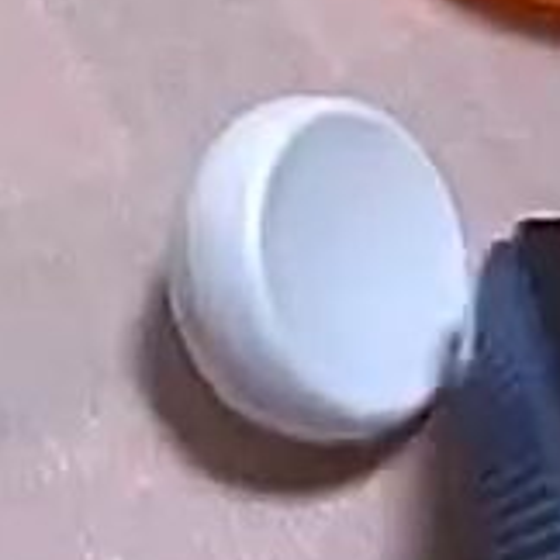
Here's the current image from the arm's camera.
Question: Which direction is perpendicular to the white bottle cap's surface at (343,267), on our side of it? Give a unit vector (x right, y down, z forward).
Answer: [0.59, -0.18, -0.79]

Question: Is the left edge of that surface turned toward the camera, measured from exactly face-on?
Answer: Yes

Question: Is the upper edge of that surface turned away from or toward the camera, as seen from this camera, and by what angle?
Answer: Away from the camera by 13°

